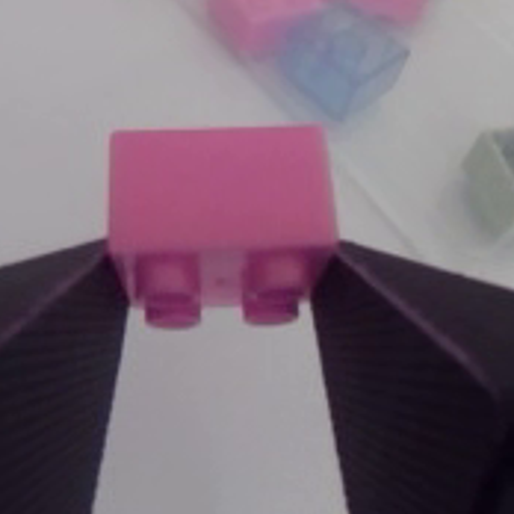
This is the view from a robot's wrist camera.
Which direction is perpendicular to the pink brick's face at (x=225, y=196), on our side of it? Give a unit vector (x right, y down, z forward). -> (0.08, -0.26, -0.96)
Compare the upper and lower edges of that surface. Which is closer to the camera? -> lower
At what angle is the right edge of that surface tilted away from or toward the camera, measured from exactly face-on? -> away by 2 degrees
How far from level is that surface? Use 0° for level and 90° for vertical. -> 16 degrees
